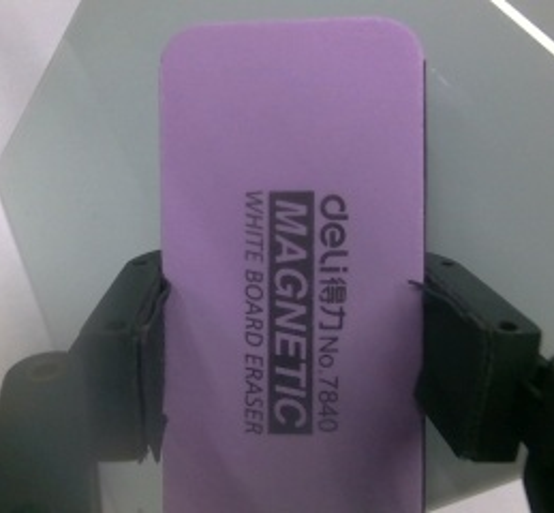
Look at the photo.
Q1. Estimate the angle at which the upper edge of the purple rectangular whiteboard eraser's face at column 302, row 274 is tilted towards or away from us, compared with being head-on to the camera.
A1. towards by 4 degrees

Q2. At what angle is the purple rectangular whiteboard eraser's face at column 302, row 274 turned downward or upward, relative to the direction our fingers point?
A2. up by 16 degrees

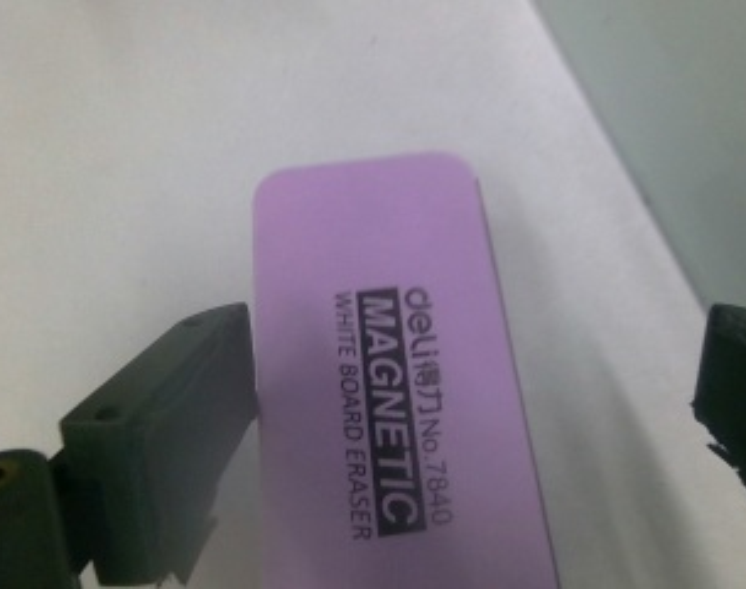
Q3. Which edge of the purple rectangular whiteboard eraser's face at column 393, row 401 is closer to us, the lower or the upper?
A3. lower

